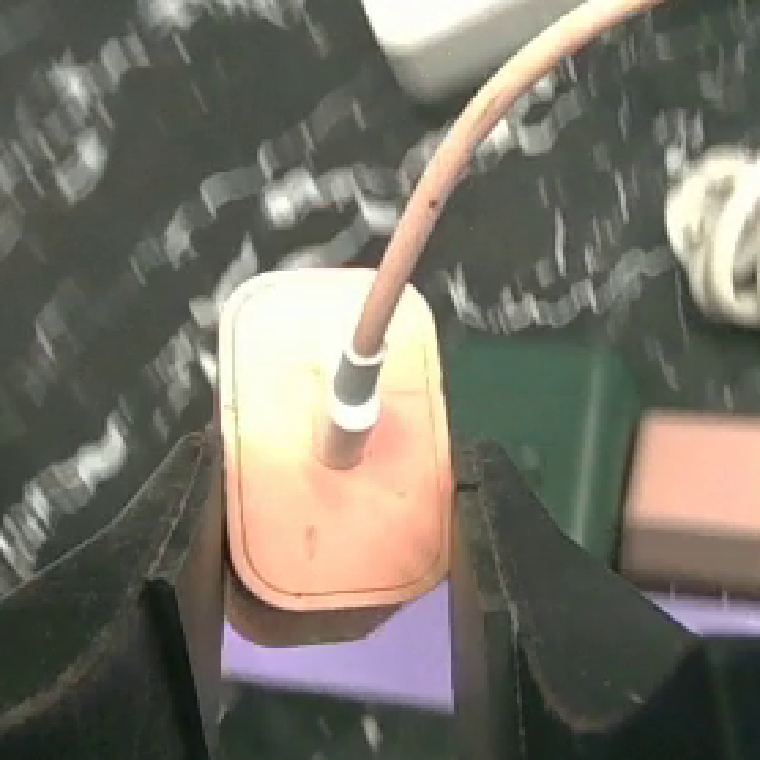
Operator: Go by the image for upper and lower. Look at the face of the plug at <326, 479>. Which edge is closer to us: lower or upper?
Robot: the lower edge
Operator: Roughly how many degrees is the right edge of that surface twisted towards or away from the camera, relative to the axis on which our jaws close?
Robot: away from the camera by 8°
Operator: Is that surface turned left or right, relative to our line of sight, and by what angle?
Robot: right by 5°
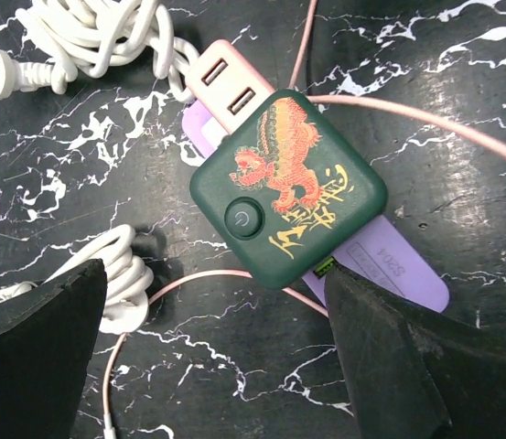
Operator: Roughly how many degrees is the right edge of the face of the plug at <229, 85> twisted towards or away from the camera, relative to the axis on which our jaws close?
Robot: towards the camera by 20°
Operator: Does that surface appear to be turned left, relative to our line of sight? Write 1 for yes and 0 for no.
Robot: 1
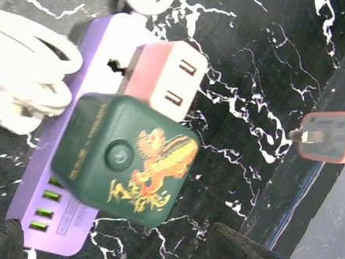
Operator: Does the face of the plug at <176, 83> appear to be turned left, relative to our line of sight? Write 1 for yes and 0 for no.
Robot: 0
